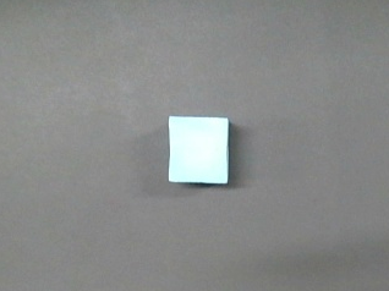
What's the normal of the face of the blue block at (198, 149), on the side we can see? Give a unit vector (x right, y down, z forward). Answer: [-0.08, -0.01, -1.00]
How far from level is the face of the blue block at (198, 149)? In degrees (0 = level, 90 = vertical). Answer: 1 degree
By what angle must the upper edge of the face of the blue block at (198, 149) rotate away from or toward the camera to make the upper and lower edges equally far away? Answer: 0 degrees
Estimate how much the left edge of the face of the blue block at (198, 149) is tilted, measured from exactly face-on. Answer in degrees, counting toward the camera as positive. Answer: -4
